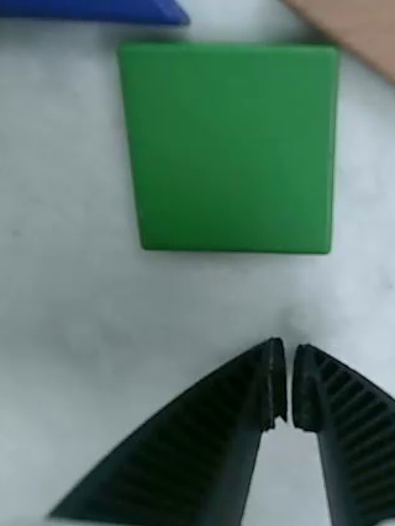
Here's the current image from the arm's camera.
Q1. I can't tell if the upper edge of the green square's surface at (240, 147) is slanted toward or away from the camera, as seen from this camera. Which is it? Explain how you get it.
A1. Normal (right, down, forward): x=-0.24, y=0.36, z=-0.90
Result: Toward

